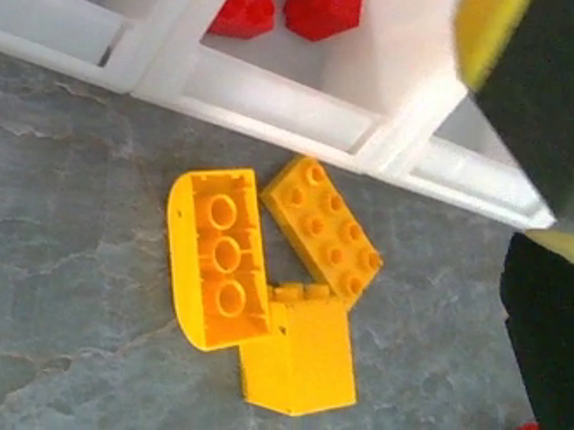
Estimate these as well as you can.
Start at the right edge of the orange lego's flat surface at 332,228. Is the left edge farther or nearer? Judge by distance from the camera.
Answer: nearer
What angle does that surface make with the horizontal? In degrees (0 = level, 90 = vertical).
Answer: 1°
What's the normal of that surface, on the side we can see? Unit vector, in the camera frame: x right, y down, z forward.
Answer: (0.64, -0.07, -0.76)
